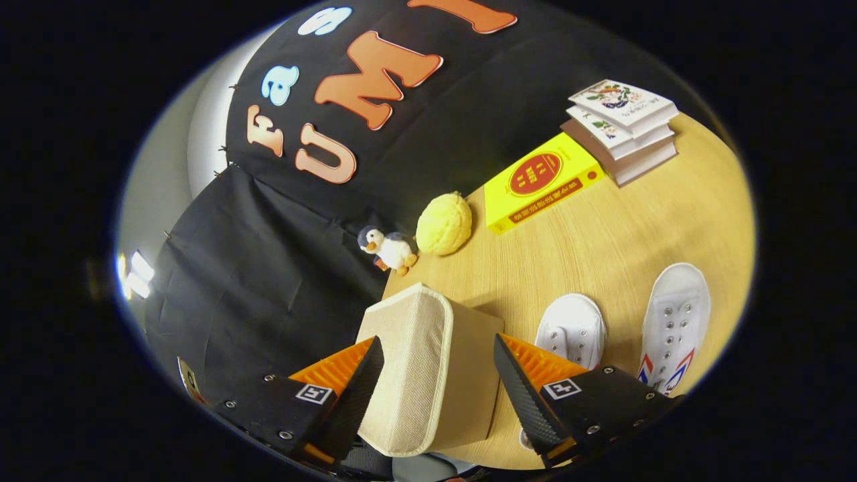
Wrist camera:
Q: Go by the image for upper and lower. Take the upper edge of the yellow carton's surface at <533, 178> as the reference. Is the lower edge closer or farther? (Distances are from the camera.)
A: Closer
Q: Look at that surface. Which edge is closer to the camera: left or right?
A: Right
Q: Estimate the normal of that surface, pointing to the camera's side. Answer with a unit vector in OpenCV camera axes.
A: (-0.77, -0.50, -0.39)
